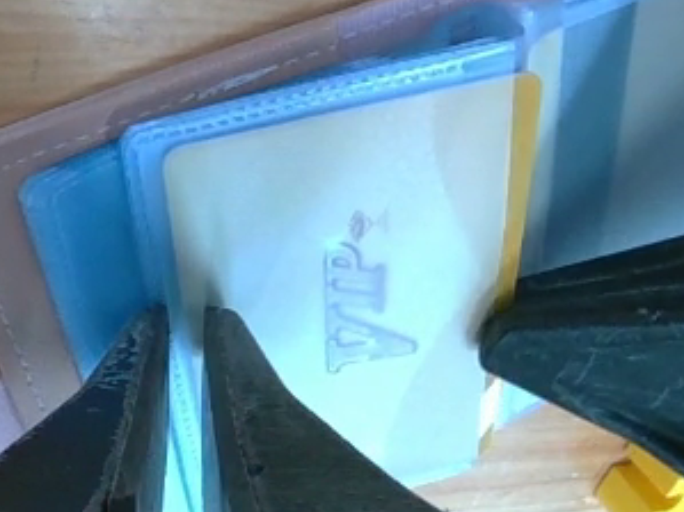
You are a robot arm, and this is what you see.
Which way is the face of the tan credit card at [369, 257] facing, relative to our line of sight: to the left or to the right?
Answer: right
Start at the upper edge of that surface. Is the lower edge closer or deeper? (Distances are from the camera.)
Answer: deeper
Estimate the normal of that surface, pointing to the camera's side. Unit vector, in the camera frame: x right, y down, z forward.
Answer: (0.38, 0.60, -0.70)
